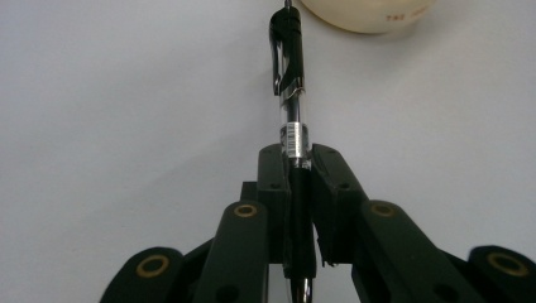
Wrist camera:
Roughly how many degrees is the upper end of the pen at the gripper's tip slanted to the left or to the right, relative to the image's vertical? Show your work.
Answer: Ends: upper (283, 1); lower (306, 302)
Result: Left by 4°.
